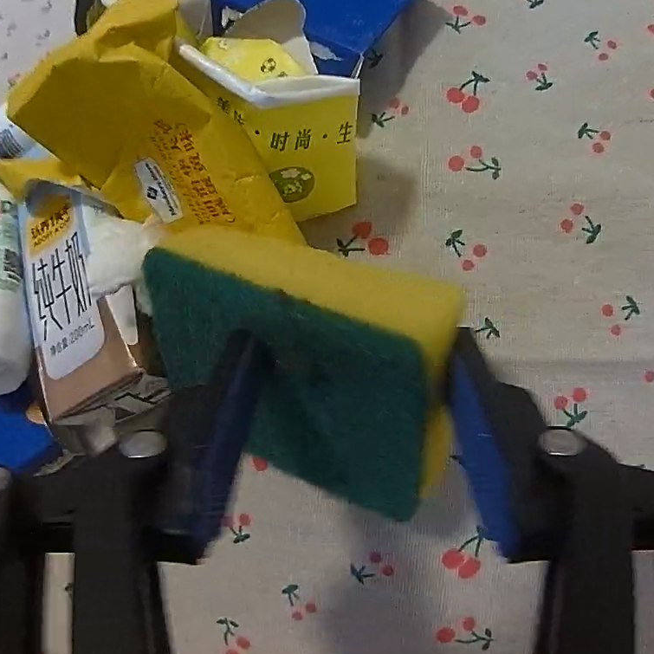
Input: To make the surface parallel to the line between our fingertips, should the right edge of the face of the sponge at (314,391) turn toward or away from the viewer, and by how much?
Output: Turn it 27° away from the viewer.
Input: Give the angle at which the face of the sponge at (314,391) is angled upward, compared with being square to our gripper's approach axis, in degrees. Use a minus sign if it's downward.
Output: -7
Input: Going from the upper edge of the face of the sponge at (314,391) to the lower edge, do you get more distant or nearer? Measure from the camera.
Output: More distant.
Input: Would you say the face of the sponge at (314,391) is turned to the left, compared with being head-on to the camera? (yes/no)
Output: Yes.
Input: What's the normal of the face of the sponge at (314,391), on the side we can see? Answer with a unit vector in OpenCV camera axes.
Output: [-0.49, 0.50, -0.71]
